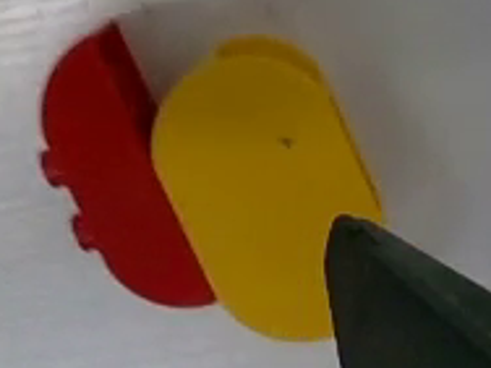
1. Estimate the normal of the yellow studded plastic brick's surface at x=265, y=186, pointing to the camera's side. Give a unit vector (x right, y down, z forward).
(-0.06, 0.27, -0.96)
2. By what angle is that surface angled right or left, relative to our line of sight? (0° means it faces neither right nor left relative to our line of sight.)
3° left.
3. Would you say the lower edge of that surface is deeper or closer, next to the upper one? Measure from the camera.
Deeper.
